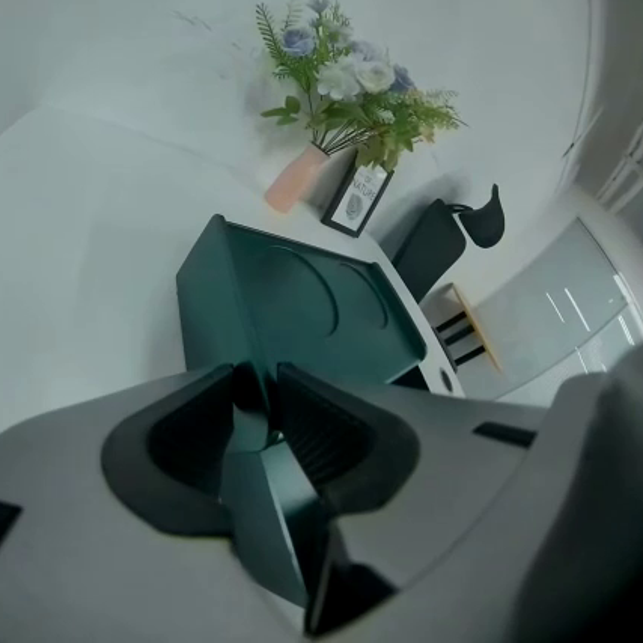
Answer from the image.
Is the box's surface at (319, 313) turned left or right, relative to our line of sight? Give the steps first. Normal (right, down, forward): (0.71, -0.43, -0.56)
Result: Right.
